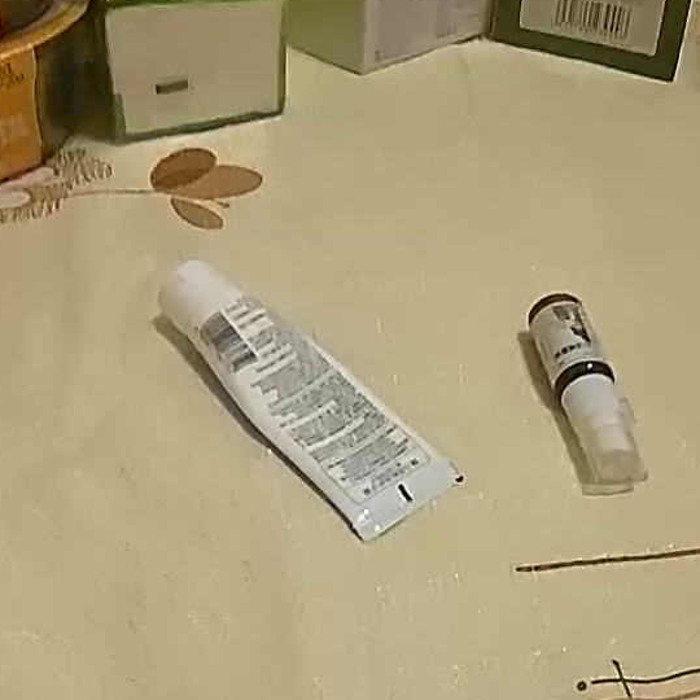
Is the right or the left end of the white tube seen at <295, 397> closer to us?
Right

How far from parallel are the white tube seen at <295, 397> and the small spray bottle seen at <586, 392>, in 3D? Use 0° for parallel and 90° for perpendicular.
32°

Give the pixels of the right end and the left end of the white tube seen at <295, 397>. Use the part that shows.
<421, 520> and <169, 275>

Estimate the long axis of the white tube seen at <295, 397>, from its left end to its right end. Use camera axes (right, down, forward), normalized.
x=0.66, y=0.61, z=-0.43

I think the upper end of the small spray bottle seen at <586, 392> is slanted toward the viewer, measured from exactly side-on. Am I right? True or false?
False

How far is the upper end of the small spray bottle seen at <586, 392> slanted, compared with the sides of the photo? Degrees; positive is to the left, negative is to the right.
22

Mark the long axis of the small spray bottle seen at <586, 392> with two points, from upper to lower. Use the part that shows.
<545, 295> and <626, 491>

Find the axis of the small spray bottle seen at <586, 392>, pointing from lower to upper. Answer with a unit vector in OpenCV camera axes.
x=-0.18, y=-0.73, z=0.66

